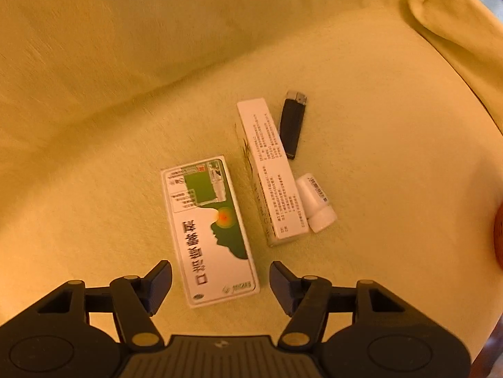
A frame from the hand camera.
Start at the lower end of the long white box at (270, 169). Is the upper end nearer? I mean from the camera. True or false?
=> False.
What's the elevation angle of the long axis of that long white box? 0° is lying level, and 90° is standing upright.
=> 4°.
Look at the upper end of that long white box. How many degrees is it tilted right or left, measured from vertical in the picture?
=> 16° left.
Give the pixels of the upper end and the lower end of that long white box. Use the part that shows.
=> (248, 99) and (289, 241)
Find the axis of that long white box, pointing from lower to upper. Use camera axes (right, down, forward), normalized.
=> x=-0.24, y=-0.94, z=0.25
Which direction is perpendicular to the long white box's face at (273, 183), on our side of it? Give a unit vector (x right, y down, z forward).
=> x=0.08, y=-0.28, z=-0.96
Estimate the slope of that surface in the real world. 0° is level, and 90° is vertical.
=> 3°.
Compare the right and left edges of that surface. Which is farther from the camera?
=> The right edge.
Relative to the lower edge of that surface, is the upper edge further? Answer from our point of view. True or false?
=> True.
